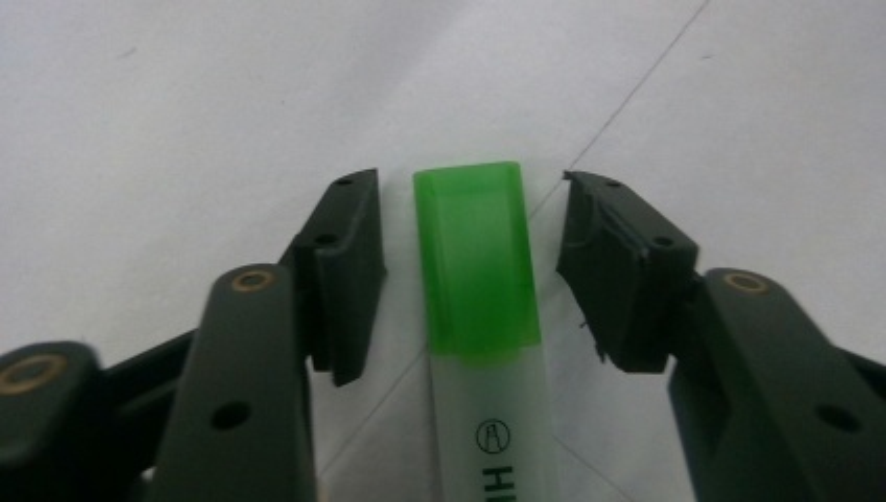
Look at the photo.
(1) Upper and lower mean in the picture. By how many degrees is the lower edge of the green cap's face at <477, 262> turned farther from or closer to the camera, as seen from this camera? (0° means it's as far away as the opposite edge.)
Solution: closer to the camera by 2 degrees
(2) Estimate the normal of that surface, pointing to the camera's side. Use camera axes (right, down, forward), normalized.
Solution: x=0.01, y=-0.05, z=-1.00
